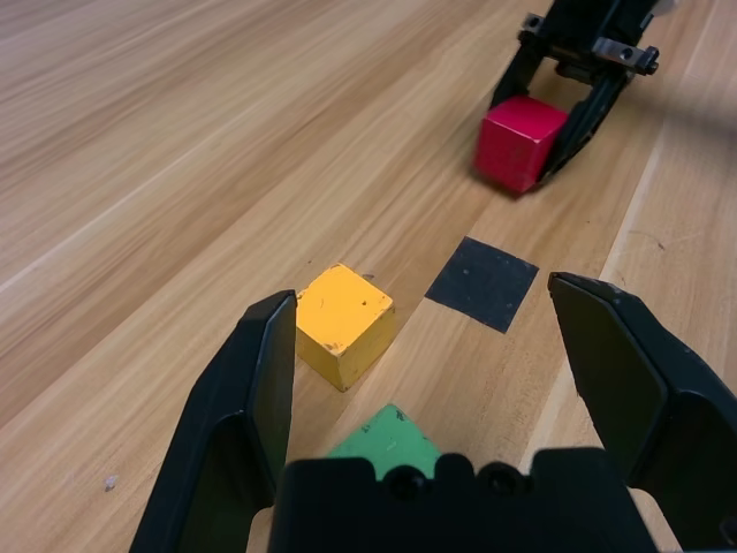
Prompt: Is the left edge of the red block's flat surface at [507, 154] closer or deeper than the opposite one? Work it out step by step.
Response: Normal (right, down, forward): x=-0.71, y=0.53, z=-0.47
Result: Deeper

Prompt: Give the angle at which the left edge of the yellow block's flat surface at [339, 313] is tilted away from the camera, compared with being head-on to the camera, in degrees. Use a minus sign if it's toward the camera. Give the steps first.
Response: Normal (right, down, forward): x=-0.02, y=-0.63, z=-0.78
Result: 5

